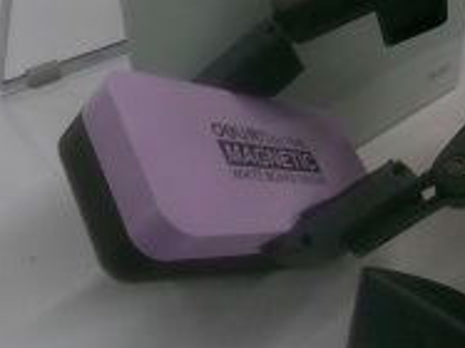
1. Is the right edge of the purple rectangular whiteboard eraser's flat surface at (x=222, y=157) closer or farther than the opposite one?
Farther
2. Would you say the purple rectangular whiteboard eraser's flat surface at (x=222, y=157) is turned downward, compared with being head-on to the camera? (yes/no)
No
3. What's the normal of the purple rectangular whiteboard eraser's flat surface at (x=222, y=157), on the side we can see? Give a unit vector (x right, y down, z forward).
x=0.69, y=-0.53, z=-0.49
